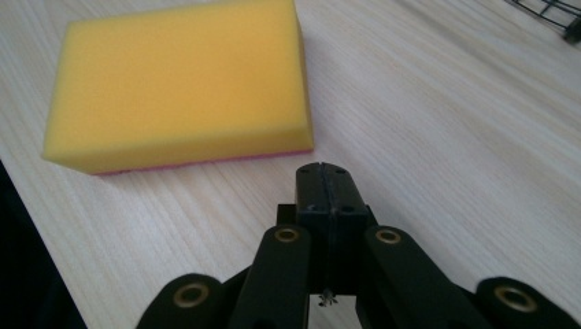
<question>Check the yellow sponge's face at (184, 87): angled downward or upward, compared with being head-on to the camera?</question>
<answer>Upward.</answer>
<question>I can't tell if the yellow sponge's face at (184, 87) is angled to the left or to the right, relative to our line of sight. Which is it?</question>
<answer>To the left.</answer>
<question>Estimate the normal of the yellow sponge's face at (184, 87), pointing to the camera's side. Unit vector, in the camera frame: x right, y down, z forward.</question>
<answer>[-0.10, -0.29, -0.95]</answer>
